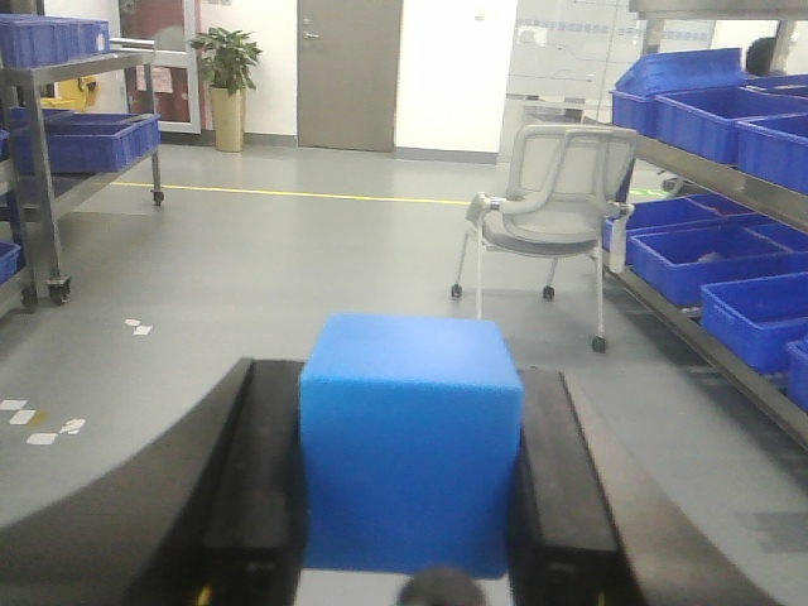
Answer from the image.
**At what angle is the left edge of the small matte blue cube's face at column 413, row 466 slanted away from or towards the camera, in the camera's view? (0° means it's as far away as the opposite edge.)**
Away by 2°

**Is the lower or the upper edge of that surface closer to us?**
Upper

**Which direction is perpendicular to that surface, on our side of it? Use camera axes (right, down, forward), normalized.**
(-0.04, 0.35, -0.94)

